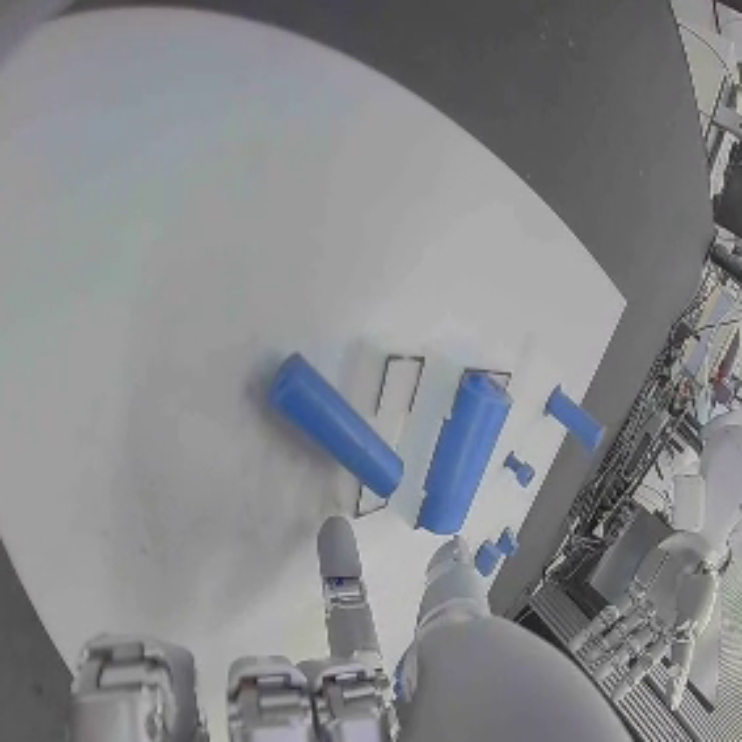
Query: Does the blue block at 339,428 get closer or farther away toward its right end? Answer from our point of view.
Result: farther away
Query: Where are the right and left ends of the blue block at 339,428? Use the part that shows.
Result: 396,485 and 278,371
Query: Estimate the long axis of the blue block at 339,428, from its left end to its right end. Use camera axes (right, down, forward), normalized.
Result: [0.62, 0.62, 0.49]
